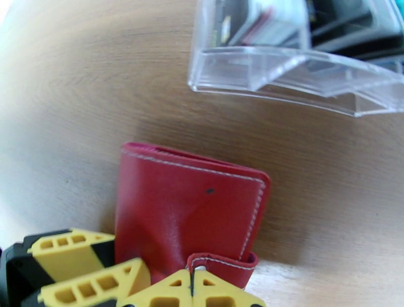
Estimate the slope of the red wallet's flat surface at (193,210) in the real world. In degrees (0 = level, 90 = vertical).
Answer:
5°
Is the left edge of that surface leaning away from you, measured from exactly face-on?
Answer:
Yep
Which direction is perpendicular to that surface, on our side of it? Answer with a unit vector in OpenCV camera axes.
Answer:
x=-0.17, y=0.03, z=-0.99
